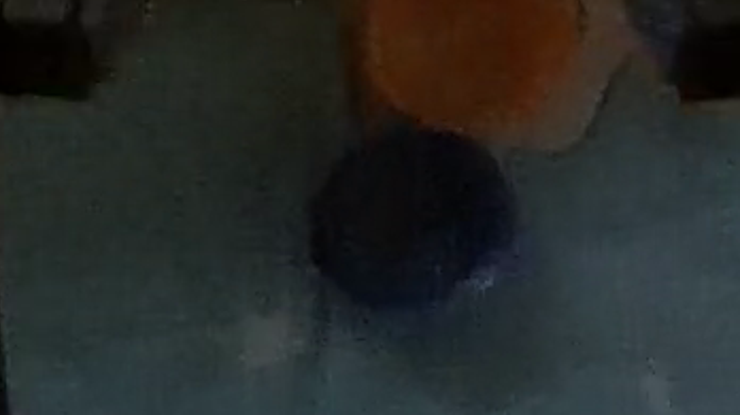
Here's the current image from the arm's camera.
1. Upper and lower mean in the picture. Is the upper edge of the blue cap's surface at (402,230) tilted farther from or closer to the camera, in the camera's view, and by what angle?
closer to the camera by 9 degrees
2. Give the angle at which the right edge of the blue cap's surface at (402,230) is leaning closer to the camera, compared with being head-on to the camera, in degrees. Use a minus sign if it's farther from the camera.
-2
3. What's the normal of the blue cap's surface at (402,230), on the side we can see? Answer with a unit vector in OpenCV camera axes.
x=0.01, y=0.14, z=-0.99
